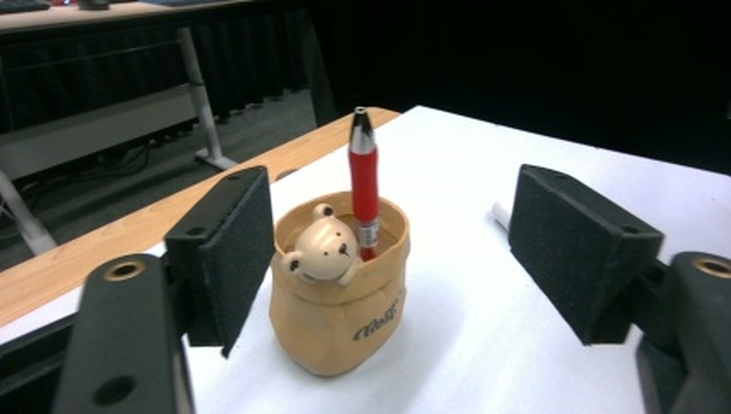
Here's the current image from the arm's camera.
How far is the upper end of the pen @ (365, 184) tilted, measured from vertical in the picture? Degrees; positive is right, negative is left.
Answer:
-4
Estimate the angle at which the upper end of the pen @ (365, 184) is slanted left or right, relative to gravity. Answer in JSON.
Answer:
{"direction": "left", "degrees": 2}
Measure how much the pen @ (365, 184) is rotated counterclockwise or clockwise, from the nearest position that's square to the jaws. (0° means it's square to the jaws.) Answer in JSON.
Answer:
{"direction": "counterclockwise", "degrees": 4}
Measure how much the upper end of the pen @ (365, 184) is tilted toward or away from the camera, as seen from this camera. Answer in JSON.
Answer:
{"direction": "toward", "degrees": 44}
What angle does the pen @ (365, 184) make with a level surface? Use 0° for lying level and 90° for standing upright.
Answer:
79 deg
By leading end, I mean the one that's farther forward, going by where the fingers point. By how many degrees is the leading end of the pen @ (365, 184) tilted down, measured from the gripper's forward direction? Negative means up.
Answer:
62
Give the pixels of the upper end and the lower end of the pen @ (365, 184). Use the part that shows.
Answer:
(359, 107) and (370, 259)
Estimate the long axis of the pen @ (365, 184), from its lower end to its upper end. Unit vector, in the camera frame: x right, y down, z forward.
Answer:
(-0.05, -0.70, -0.71)
